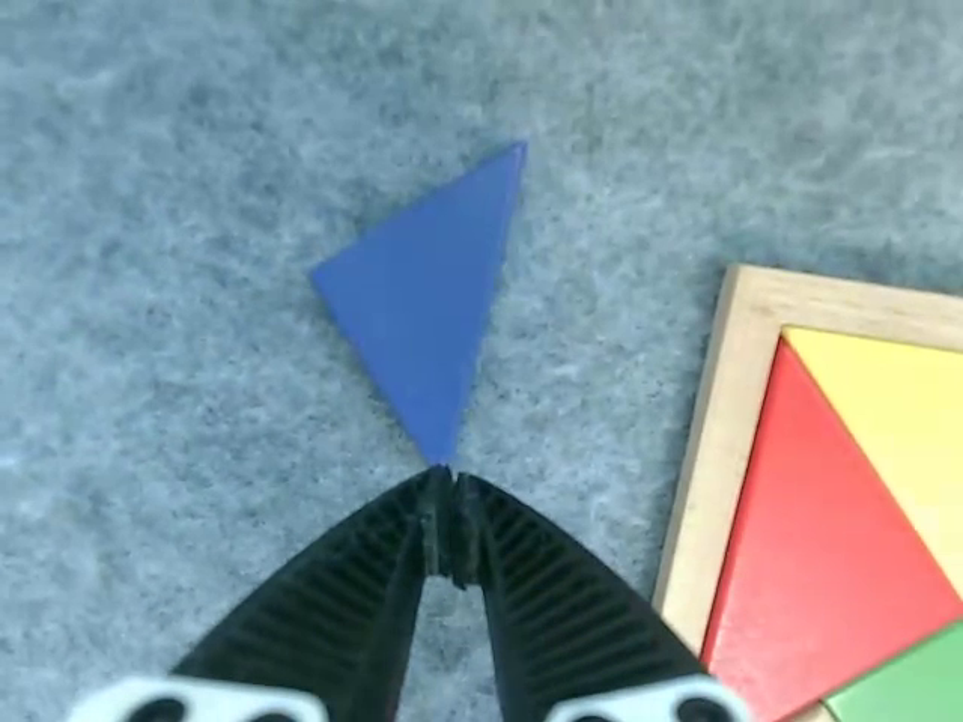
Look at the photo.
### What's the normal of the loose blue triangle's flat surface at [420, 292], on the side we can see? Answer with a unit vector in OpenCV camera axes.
[-0.13, 0.19, -0.97]

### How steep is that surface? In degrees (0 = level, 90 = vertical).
4°

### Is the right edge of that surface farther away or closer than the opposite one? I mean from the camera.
closer

